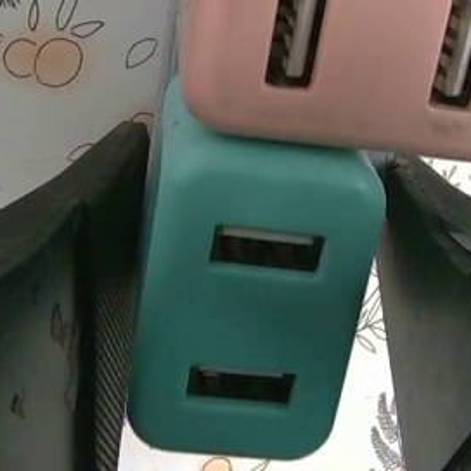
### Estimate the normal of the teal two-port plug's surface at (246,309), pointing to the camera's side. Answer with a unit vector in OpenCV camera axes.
(0.07, 0.49, -0.87)

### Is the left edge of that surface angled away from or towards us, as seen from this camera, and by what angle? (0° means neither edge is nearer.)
6° towards

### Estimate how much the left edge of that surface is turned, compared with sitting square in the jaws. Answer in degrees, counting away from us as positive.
-7

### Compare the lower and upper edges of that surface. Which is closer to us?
upper

